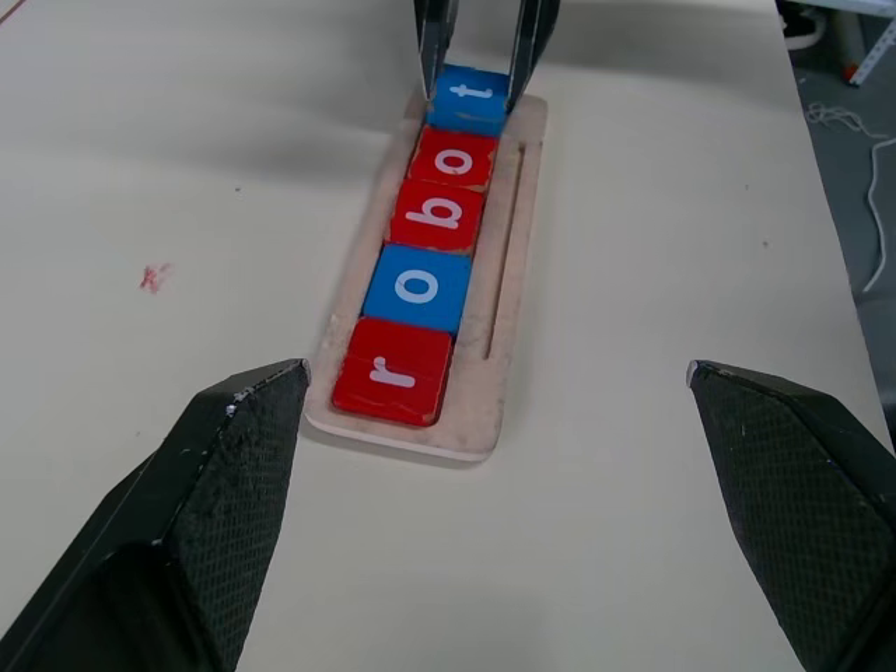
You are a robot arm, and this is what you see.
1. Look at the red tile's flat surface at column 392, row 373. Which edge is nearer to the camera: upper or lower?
the lower edge
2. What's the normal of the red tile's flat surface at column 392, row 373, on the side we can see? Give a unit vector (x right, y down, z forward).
[0.06, -0.48, -0.88]
